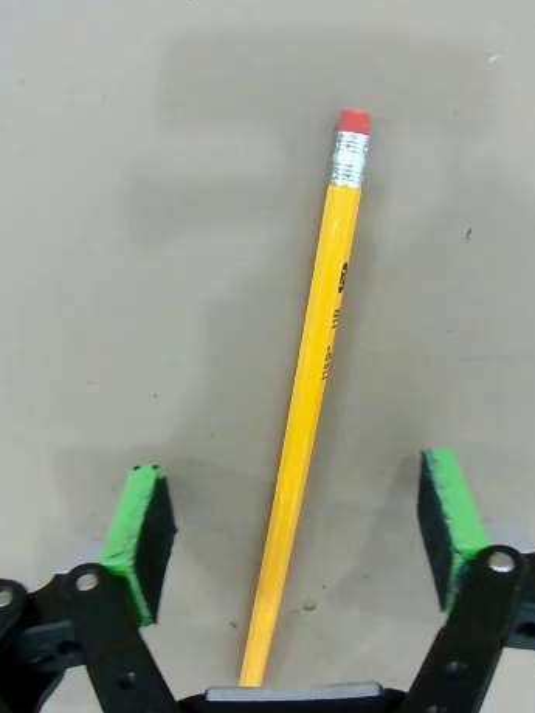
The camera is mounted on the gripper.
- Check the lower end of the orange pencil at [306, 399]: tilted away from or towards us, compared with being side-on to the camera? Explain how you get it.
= Ends: lower [249, 687]; upper [357, 110]
Axis, upper to lower (right, down, forward): (-0.14, 0.93, 0.34)
Result: away from us
